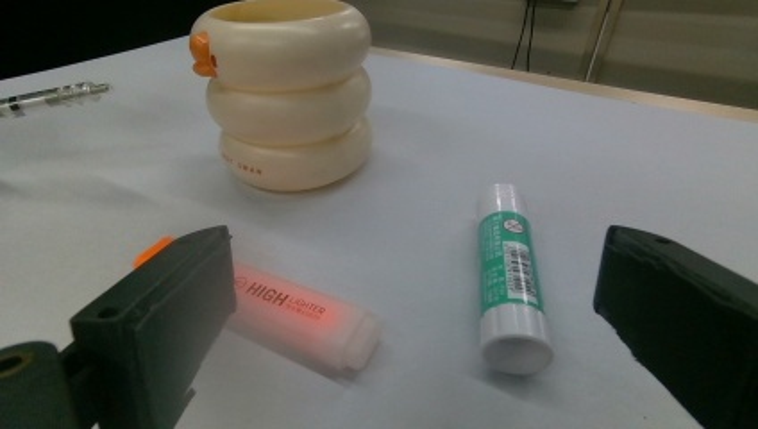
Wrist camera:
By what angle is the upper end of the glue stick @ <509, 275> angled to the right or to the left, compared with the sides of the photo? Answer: 5 degrees left
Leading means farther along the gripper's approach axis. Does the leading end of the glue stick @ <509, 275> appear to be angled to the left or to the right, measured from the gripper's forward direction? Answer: right
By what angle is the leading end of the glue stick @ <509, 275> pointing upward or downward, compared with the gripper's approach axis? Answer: 22 degrees up
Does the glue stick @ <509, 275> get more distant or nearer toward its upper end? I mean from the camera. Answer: more distant
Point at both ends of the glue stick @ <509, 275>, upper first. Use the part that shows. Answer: <501, 184> and <518, 374>
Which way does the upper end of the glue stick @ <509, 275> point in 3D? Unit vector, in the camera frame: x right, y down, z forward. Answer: x=0.19, y=-0.62, z=0.76
